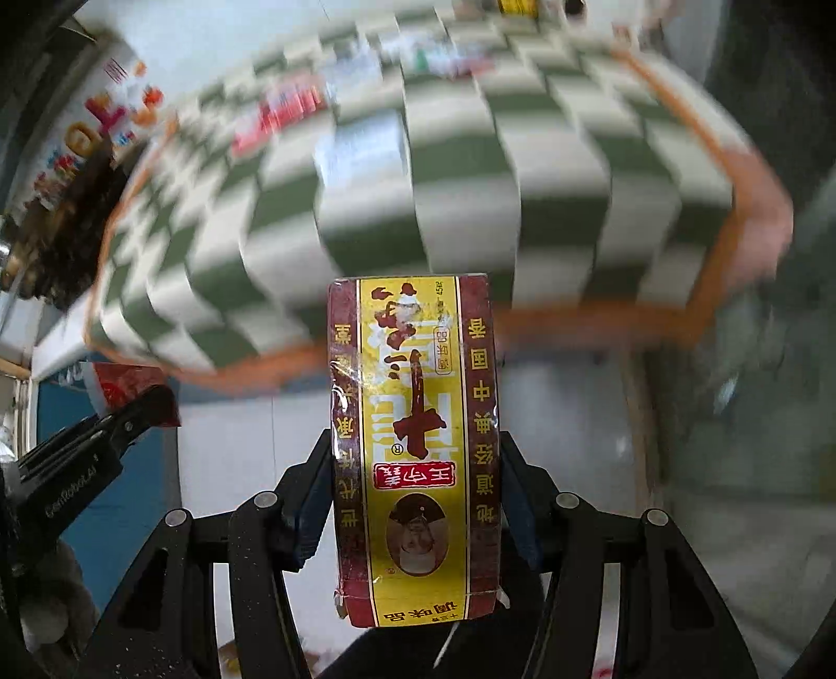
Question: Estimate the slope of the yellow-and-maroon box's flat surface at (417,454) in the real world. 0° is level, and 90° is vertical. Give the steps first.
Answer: Normal (right, down, forward): [0.04, -0.23, -0.97]
Up: [-0.19, -0.31, -0.93]
Result: 15 deg

